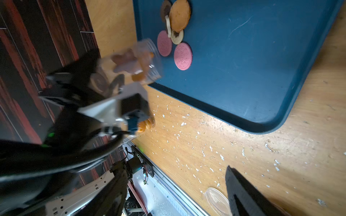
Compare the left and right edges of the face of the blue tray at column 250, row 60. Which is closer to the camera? Right.
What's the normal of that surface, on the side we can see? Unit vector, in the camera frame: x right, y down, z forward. [-0.73, 0.32, -0.60]
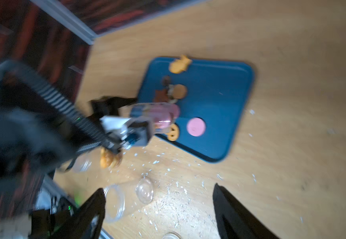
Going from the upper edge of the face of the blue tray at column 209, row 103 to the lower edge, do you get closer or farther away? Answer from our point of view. Closer.
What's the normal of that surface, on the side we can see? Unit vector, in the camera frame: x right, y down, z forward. [-0.42, -0.23, -0.88]
